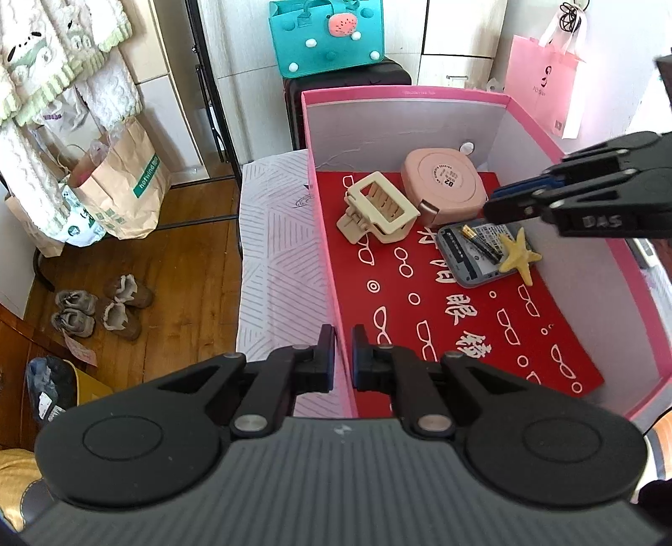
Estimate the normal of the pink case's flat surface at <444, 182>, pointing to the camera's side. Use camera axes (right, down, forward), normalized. x=0.06, y=-0.36, z=-0.93
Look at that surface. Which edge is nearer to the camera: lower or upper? lower
